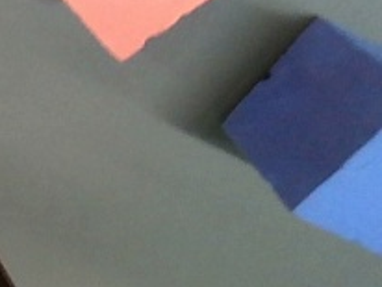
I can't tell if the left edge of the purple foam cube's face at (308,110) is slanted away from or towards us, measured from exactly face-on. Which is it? Away
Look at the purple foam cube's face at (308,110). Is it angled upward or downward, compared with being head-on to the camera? Up
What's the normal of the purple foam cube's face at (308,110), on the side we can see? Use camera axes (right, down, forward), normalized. (-0.68, -0.37, -0.63)
